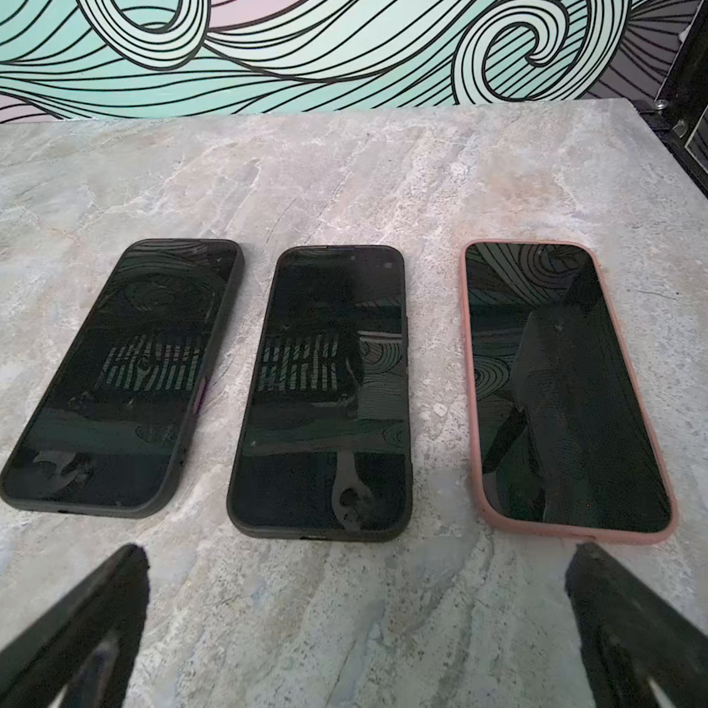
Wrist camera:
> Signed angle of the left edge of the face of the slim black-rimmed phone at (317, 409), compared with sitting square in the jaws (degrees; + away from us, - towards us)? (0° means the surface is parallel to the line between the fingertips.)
4
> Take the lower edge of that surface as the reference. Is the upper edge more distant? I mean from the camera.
yes
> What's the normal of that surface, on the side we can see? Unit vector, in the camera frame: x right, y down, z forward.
[-0.06, -0.58, -0.81]
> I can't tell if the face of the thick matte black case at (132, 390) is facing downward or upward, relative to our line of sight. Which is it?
up
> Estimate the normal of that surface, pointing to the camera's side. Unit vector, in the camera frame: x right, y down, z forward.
[-0.02, -0.58, -0.81]
